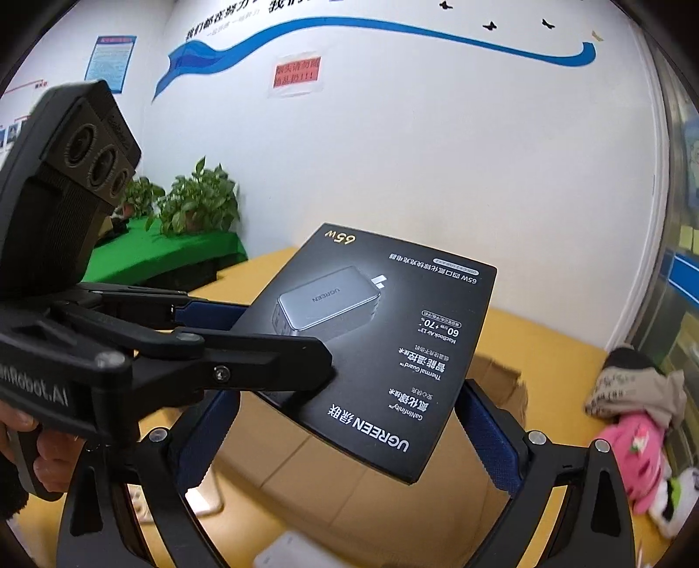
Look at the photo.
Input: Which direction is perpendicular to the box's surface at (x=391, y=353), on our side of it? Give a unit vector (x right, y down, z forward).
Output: [-0.07, -0.64, -0.76]
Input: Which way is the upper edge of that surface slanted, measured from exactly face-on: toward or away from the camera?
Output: away from the camera
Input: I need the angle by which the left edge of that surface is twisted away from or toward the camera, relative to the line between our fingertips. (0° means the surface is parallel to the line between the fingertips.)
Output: away from the camera by 5 deg
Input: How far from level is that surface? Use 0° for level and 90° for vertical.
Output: 30 deg
